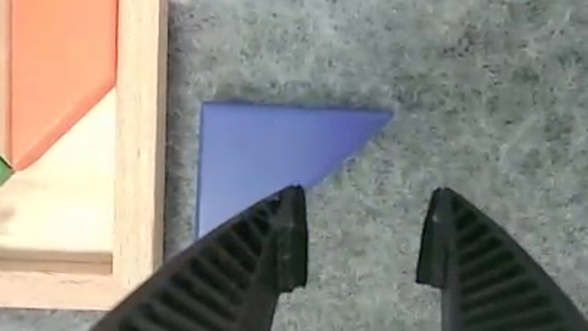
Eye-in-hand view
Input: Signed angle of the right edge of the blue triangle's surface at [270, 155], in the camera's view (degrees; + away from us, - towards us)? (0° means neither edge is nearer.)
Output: -7
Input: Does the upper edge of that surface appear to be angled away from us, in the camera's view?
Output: no
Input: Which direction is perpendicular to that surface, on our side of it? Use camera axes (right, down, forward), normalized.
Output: (-0.08, 0.16, -0.98)
